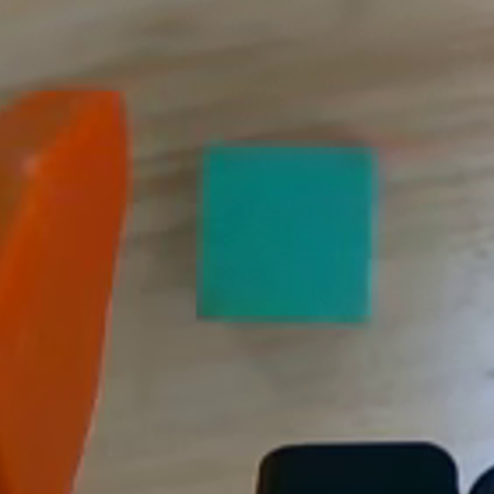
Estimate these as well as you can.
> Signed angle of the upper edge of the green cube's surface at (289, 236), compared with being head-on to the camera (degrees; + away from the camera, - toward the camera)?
-2
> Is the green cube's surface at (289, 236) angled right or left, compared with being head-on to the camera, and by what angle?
4 degrees left
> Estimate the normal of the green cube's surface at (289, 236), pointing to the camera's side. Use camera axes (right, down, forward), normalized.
[-0.10, 0.03, -0.99]
